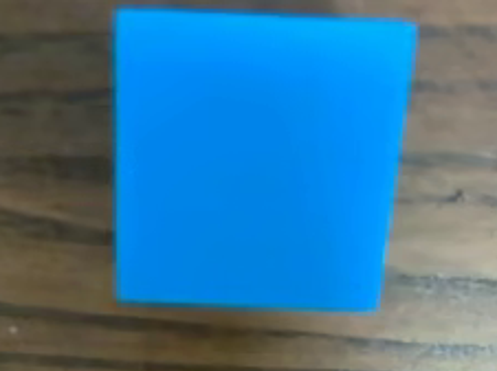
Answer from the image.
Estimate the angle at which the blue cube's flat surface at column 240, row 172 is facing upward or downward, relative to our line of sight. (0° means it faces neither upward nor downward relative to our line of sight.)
downward by 3 deg
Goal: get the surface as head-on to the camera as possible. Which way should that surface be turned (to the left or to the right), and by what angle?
0 deg
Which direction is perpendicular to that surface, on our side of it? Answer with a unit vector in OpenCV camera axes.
[0.01, 0.07, -1.00]
